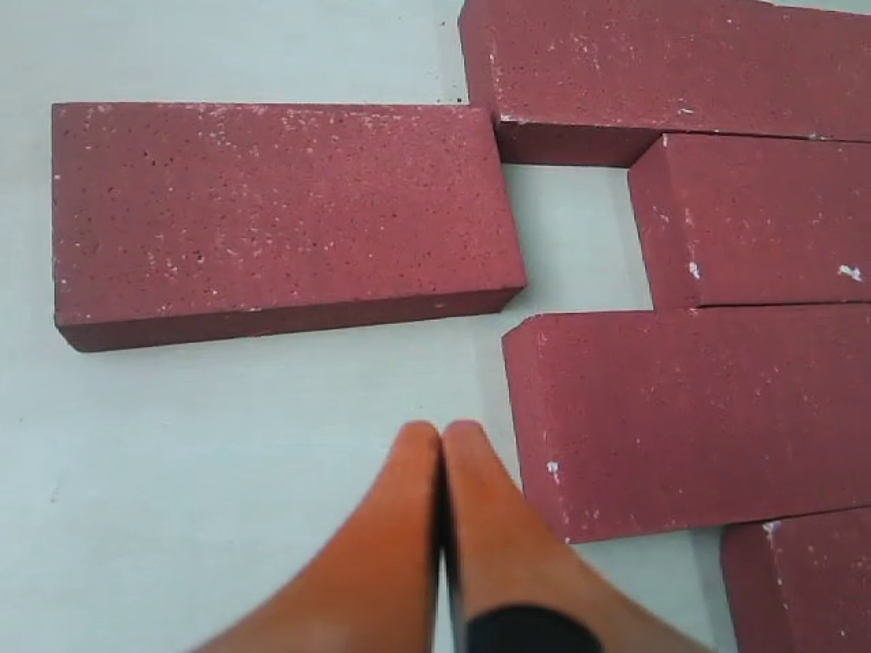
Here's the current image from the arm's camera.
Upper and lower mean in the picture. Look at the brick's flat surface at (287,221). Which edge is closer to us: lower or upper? lower
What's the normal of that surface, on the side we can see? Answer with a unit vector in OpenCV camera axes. [0.25, -0.29, -0.92]
